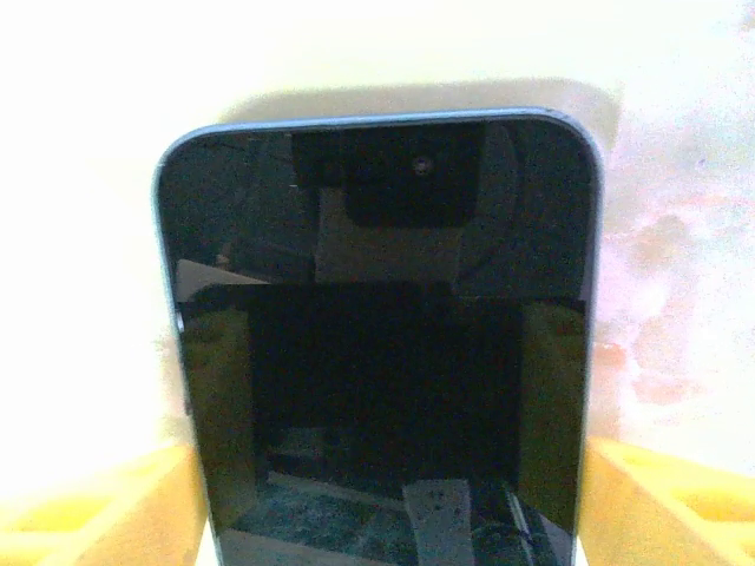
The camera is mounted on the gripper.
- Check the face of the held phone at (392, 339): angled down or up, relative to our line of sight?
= Down.
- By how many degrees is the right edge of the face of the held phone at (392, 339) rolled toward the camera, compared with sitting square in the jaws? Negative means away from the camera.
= 0
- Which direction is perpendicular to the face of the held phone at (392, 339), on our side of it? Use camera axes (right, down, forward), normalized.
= x=-0.02, y=0.26, z=-0.97
